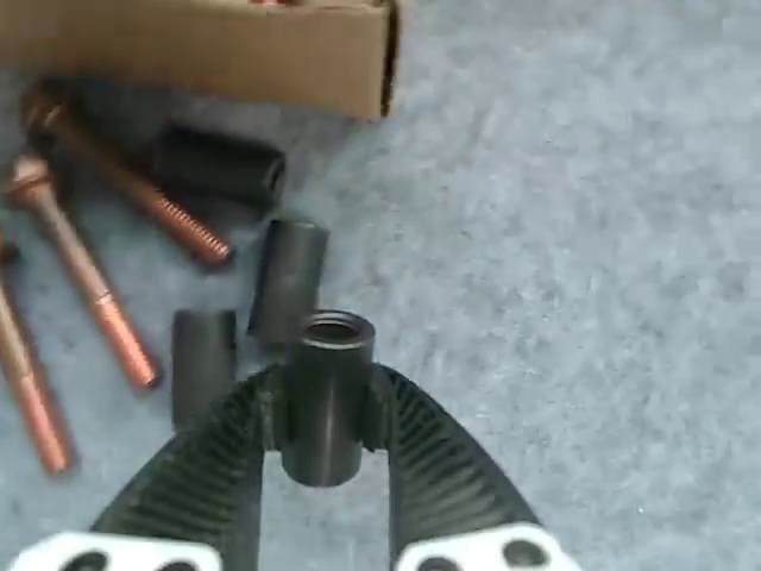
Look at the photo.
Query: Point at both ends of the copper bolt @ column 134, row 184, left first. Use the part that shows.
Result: column 28, row 92 and column 225, row 262
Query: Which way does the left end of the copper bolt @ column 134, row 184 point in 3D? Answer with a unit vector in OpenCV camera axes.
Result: [-0.75, -0.66, -0.05]
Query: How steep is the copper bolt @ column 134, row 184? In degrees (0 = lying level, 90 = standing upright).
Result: 6°
